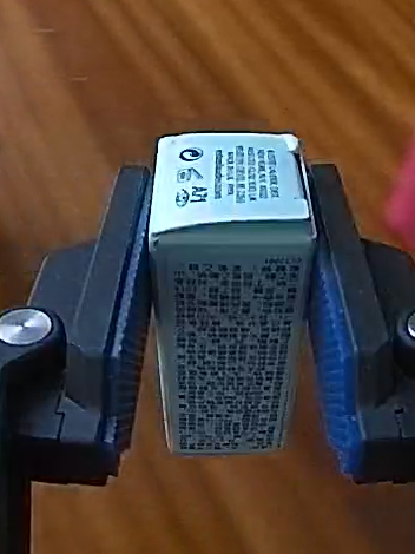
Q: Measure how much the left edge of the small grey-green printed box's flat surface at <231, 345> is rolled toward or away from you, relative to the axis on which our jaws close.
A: toward by 1 degree
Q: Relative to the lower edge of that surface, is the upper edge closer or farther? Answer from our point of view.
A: closer
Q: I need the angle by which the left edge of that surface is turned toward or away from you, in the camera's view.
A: toward by 4 degrees
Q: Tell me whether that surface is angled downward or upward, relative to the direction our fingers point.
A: down
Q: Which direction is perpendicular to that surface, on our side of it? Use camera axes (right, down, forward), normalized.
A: (0.01, 0.72, -0.69)
